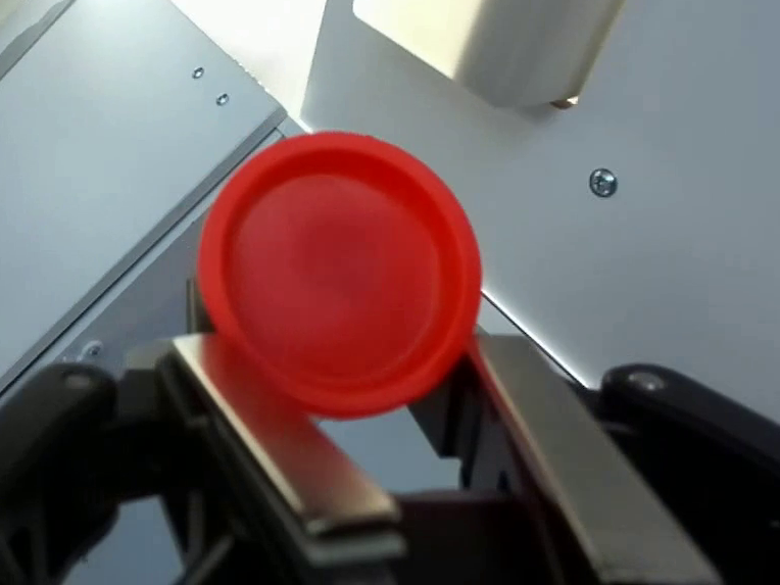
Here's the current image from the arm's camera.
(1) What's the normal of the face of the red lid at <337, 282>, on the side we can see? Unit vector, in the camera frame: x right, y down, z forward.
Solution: x=0.17, y=-0.16, z=-0.97
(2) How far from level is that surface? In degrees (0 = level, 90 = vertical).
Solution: 59°
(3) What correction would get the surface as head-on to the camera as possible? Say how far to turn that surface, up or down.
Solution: turn it down by 10°
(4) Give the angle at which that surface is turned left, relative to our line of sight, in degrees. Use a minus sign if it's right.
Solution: -6
